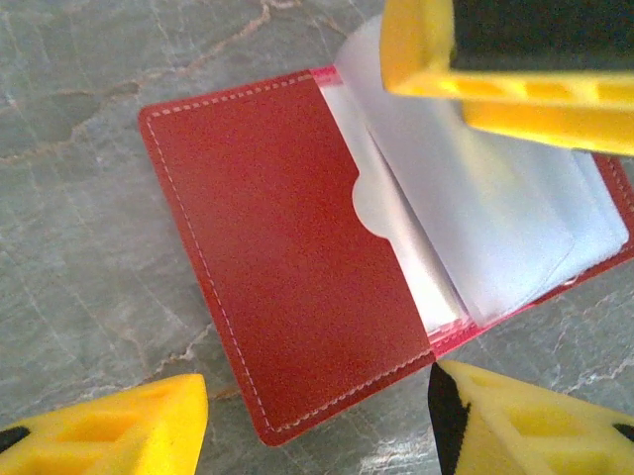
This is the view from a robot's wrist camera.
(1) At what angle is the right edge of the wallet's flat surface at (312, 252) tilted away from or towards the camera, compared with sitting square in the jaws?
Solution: away by 9 deg
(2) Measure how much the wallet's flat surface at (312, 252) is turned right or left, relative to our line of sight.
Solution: right by 8 deg
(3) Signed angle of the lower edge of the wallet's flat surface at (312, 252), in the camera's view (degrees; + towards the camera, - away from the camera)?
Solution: 6
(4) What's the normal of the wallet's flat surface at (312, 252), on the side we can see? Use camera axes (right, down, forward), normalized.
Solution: [0.14, -0.14, -0.98]
